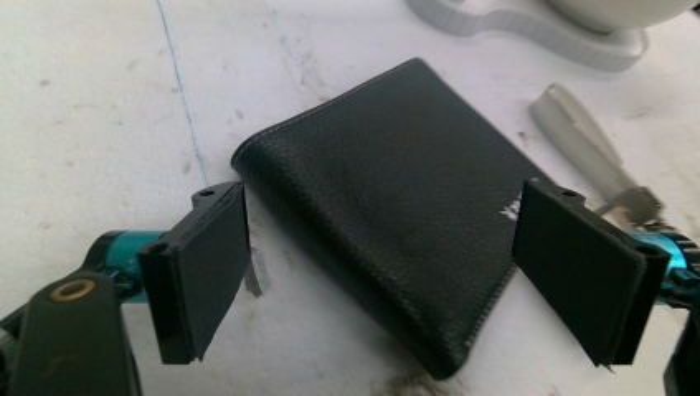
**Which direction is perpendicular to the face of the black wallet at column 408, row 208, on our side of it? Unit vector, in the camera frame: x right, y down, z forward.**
(0.31, -0.52, -0.79)

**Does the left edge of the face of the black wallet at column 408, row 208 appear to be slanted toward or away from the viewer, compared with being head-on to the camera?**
Toward

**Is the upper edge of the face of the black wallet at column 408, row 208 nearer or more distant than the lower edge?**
More distant

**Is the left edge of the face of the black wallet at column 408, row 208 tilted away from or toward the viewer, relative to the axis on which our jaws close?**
Toward

